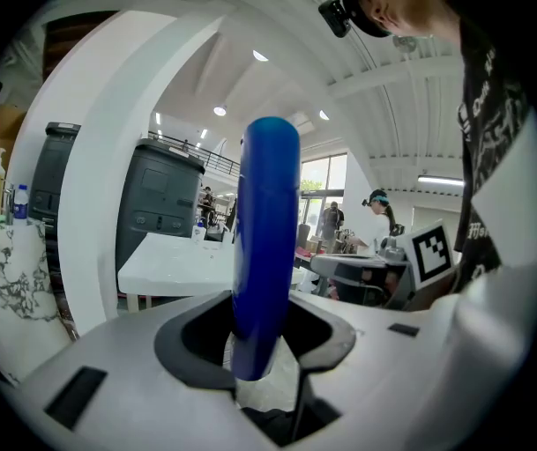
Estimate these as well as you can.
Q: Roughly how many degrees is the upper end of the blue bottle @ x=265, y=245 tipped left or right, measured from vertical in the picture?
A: right by 4 degrees
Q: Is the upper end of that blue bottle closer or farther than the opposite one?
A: closer
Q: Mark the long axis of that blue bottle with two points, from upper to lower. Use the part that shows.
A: x=270, y=117 and x=253, y=381
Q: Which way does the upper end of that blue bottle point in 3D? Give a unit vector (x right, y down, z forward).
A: [0.06, -0.99, -0.10]
